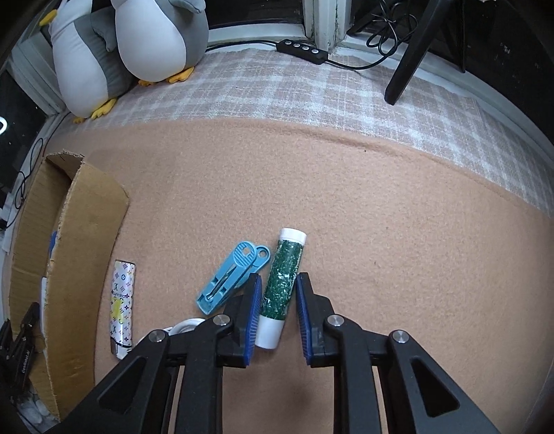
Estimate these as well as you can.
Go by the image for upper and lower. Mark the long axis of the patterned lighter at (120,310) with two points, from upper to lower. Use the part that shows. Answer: (125,261) and (121,359)
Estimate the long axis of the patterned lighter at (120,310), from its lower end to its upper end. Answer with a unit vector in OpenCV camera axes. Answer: (0.08, -0.95, 0.32)
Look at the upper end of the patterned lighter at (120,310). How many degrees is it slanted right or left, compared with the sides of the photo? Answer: 2° right
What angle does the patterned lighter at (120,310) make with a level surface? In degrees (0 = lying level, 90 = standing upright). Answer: 1°
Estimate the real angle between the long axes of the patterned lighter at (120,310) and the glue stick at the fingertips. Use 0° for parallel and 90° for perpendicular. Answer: 9°
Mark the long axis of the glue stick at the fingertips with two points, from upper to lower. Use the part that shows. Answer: (293,228) and (264,348)
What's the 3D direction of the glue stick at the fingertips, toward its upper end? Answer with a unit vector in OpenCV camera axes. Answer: (0.24, -0.92, 0.31)
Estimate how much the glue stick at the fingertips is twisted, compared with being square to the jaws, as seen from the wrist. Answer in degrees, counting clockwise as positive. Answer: 16
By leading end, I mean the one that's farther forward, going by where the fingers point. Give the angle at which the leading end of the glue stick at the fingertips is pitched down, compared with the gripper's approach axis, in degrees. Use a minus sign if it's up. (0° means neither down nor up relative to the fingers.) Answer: -59
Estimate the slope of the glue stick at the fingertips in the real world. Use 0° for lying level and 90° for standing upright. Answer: 0°
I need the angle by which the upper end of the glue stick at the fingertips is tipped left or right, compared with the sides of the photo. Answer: 14° right
